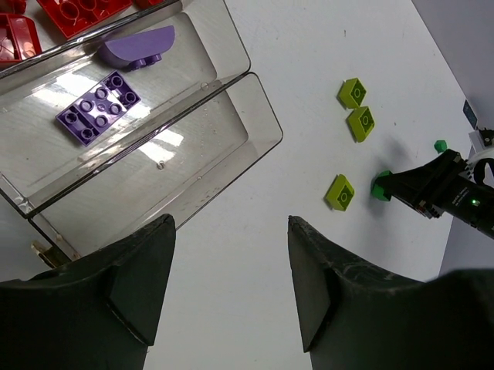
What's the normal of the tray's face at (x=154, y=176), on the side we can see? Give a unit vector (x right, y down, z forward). x=0.60, y=0.10, z=-0.79
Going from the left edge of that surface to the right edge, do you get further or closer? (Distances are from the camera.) further
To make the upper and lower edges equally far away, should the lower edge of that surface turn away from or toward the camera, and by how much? turn it 5 deg toward the camera
